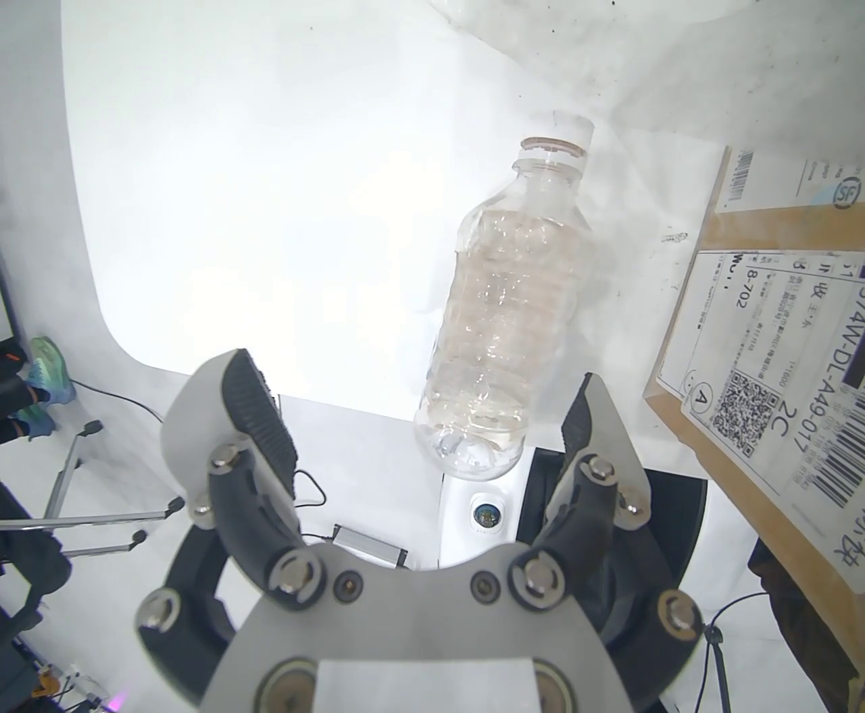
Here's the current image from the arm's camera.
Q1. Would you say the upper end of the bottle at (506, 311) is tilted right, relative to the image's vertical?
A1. Yep.

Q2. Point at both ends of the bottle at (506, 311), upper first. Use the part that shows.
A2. (567, 113) and (453, 475)

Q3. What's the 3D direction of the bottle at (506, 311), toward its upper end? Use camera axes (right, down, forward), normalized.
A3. x=0.25, y=-0.93, z=-0.26

